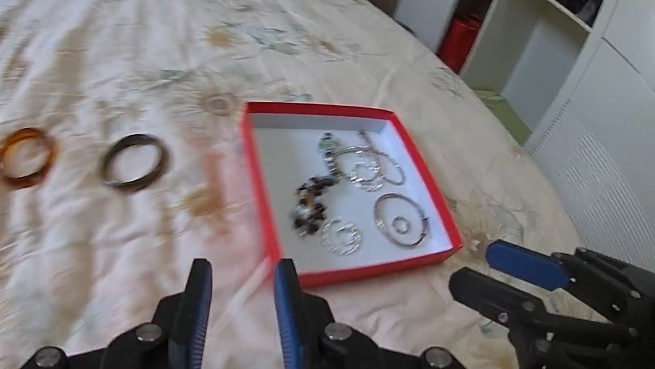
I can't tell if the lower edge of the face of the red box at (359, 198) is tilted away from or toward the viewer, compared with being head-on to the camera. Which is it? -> Toward.
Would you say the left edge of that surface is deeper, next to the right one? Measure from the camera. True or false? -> False.
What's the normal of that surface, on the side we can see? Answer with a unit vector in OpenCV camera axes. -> (0.34, -0.59, -0.73)
